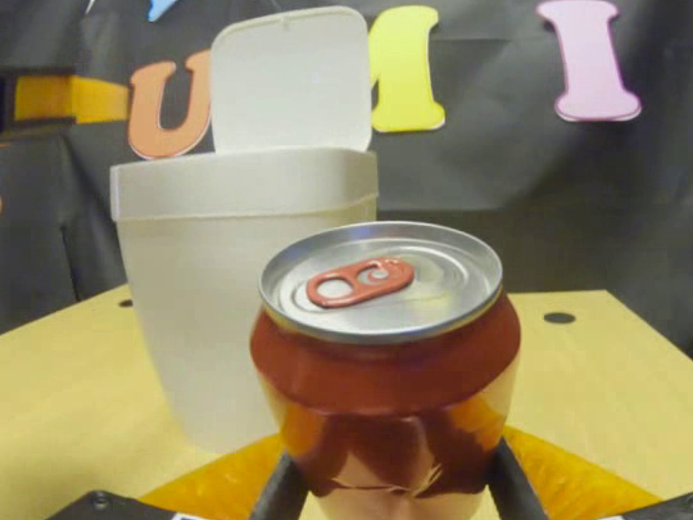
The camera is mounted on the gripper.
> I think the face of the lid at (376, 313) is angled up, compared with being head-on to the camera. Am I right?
Yes.
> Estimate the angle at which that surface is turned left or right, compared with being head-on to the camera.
Left by 6°.
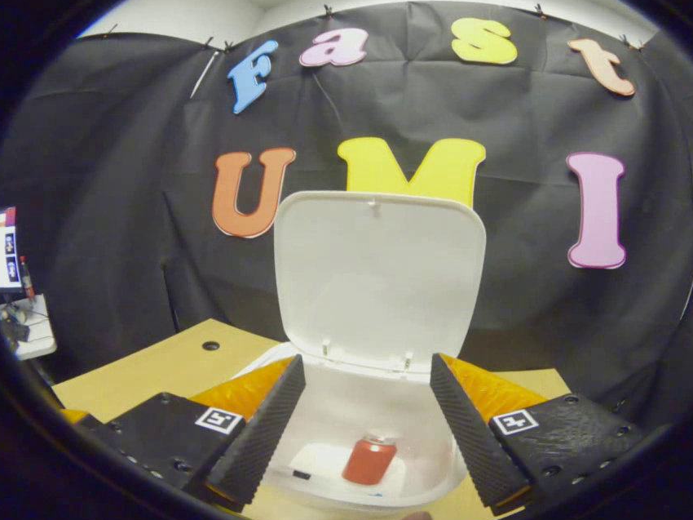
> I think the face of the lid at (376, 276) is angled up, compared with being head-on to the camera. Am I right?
No.
